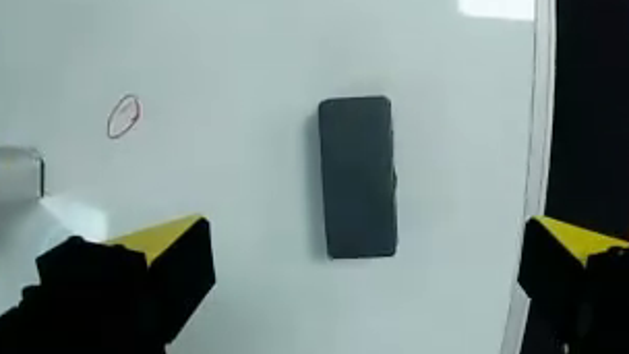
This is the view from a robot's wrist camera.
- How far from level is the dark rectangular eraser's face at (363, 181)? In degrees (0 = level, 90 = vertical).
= 4°.
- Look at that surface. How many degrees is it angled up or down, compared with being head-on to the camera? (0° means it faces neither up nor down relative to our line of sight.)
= Down by 6°.
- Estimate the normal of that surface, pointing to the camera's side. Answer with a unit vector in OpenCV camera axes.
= [-0.17, 0.09, -0.98]
